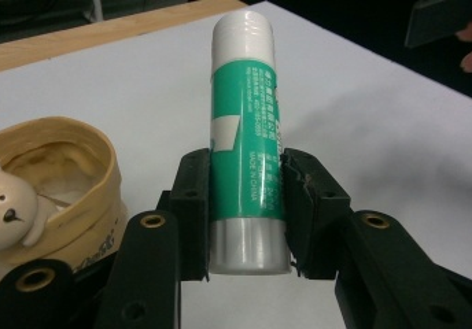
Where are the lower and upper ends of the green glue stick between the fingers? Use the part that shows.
[250, 273] and [243, 11]
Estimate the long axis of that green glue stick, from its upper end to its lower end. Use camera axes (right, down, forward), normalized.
[0.01, 0.95, -0.31]
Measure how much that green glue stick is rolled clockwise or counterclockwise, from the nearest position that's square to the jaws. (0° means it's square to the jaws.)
0°
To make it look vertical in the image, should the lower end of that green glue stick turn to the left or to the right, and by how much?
Turn it to the left by 1°
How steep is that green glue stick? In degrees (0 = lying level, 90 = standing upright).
24°
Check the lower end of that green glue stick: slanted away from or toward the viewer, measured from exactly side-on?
Toward the viewer
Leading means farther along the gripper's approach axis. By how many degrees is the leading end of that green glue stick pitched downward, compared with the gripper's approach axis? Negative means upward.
-54
